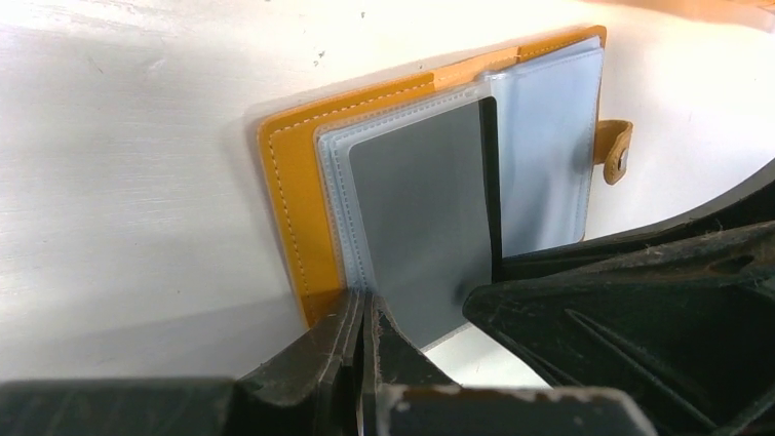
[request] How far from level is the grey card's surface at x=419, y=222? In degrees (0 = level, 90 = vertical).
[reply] 2°
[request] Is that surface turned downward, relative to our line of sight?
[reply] yes
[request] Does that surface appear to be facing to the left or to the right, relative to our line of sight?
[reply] right
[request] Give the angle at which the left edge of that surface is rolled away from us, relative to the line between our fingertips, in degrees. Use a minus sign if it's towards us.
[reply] -34
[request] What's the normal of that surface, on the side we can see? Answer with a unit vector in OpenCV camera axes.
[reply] [0.56, 0.27, -0.78]
